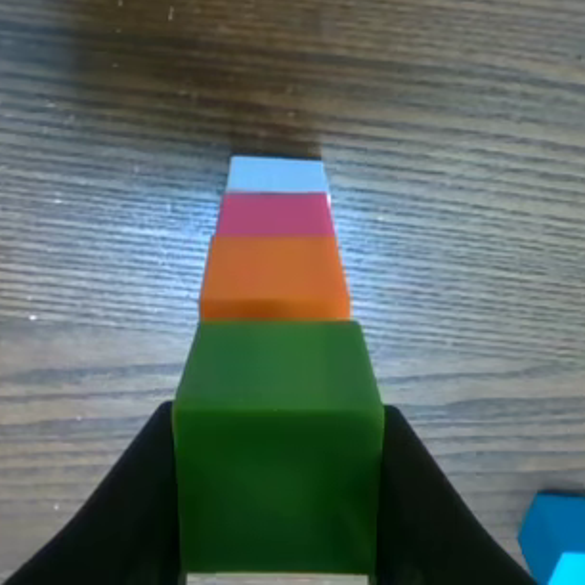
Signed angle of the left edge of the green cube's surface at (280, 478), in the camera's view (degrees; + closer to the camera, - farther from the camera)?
0

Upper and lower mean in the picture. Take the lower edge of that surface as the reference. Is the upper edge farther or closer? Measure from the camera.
closer

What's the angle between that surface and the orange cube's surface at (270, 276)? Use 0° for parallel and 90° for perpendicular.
69 deg

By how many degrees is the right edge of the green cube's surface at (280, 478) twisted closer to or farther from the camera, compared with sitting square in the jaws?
0 deg

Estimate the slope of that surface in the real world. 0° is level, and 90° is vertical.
17 deg

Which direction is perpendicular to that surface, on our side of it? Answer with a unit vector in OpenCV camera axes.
x=0.02, y=0.21, z=-0.98

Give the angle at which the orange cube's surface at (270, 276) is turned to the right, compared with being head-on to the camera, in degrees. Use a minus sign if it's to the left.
1

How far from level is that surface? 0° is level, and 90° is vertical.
87 deg

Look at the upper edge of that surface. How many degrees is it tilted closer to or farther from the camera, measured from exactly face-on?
59 deg farther

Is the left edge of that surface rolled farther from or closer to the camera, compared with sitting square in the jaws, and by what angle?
0 deg

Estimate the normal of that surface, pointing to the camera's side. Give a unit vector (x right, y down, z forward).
x=0.03, y=-0.84, z=-0.54

